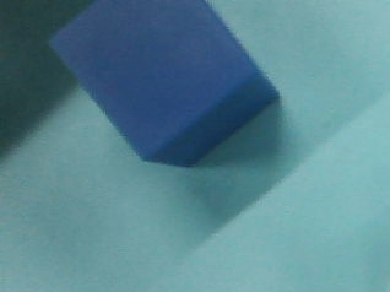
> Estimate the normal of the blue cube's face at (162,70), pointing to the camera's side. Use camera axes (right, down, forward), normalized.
(-0.20, -0.11, -0.97)
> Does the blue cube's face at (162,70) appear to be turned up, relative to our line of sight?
yes
